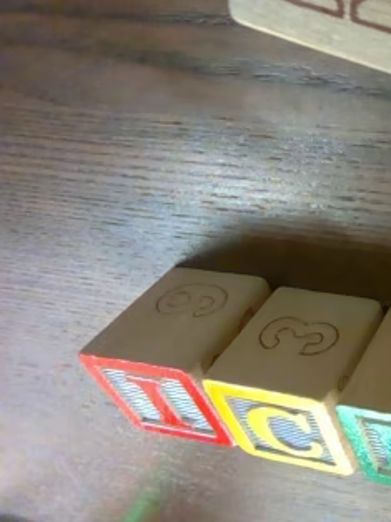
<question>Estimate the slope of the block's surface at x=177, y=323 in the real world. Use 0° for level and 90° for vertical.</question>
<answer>86 deg</answer>
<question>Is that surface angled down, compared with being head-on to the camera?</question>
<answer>No</answer>
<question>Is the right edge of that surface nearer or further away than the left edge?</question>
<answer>Nearer</answer>
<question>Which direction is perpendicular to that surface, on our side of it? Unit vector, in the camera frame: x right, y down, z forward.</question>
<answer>(-0.39, -0.73, -0.56)</answer>
